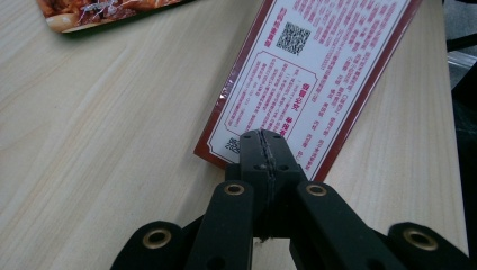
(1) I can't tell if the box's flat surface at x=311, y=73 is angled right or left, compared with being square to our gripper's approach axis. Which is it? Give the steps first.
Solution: Normal (right, down, forward): x=-0.17, y=0.13, z=-0.98
Fingers: x=0.00, y=-0.32, z=0.95
Result: left
